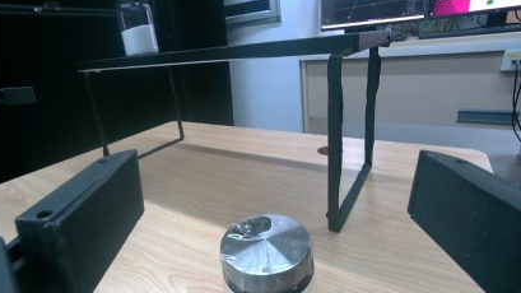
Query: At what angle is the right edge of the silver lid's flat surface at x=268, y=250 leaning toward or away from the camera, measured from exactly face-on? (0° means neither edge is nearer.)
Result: Toward the camera by 1°
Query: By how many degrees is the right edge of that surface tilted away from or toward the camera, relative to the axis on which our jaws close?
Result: Toward the camera by 3°
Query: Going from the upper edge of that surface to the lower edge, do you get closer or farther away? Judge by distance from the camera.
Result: Closer
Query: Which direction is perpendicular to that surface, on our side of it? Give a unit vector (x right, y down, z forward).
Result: [-0.03, -0.89, -0.46]
